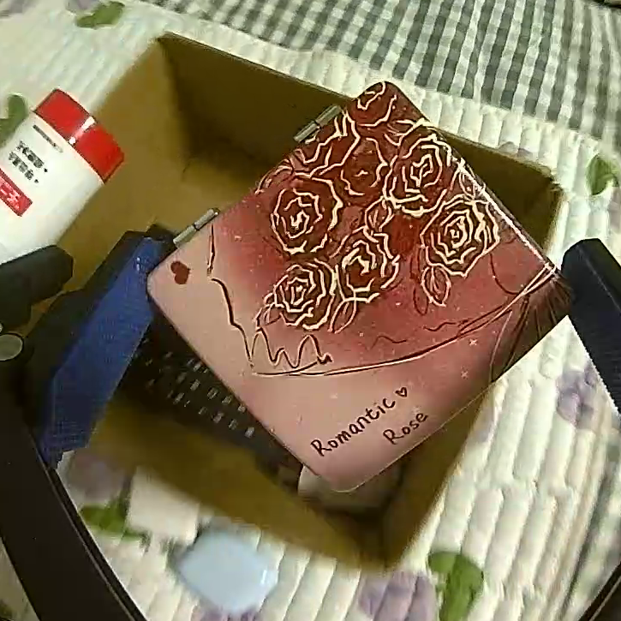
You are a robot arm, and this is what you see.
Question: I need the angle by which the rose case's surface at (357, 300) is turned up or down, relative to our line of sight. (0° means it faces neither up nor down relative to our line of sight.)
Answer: 8° down

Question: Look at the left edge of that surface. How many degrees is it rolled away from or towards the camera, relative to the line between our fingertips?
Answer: 1° away from the camera

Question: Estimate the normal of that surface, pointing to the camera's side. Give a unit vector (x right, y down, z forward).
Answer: x=-0.11, y=0.16, z=-0.98

